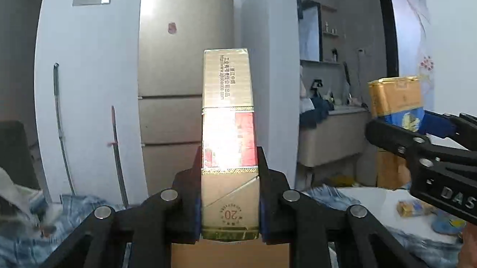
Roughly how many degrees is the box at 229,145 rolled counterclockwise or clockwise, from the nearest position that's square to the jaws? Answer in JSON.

{"direction": "CCW", "degrees": 2}

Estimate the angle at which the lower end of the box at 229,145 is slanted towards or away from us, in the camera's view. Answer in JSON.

{"direction": "towards", "degrees": 14}

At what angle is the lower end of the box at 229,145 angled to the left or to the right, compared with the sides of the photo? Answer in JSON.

{"direction": "right", "degrees": 1}

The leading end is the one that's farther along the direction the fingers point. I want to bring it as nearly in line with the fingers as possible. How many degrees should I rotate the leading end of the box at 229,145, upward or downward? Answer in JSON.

{"turn": "down", "degrees": 51}

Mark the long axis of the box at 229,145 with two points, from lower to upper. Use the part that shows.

231,240 and 227,49

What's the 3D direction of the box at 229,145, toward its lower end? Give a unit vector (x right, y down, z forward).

(0.03, 0.97, -0.24)

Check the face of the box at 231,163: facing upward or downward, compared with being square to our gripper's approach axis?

up

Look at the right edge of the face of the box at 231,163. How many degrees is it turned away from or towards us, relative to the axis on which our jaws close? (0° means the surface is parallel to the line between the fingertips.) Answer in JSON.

{"direction": "towards", "degrees": 2}

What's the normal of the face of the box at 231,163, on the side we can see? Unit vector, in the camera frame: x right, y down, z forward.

(0.02, -0.24, -0.97)

